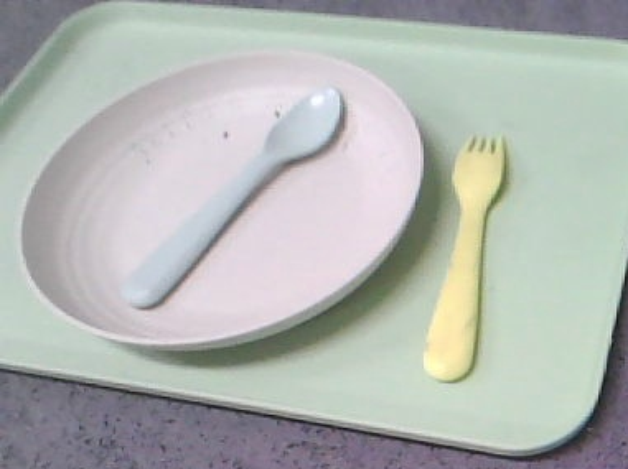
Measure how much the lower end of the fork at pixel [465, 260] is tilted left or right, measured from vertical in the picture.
9 degrees left
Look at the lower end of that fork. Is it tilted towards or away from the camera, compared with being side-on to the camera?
Towards the camera
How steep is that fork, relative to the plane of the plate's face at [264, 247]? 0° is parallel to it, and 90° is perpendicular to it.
1 degree
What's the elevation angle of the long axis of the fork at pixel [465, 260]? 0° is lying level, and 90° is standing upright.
0 degrees
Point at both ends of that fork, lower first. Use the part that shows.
[446, 381] and [485, 134]
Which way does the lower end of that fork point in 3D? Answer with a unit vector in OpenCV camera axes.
[-0.23, 0.74, -0.64]
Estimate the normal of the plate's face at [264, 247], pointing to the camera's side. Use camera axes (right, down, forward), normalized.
[-0.27, -0.68, -0.68]
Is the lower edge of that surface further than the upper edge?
No
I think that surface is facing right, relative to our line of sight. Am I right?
No
